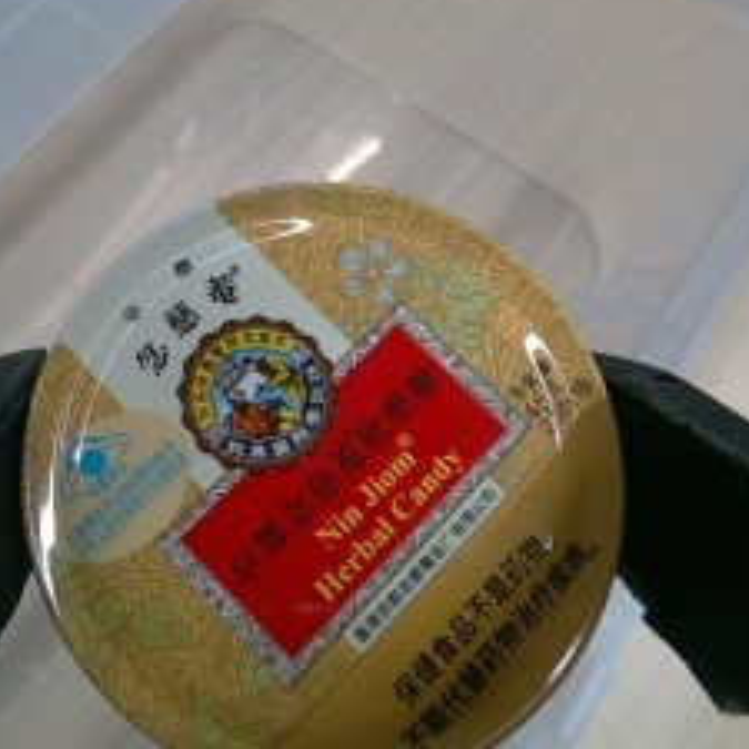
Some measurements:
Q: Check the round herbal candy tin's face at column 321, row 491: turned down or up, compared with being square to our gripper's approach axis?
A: up
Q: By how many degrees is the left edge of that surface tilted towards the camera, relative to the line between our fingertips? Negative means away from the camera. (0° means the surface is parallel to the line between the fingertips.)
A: 1
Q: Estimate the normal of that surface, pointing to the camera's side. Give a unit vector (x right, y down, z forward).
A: [0.19, -0.14, -0.97]
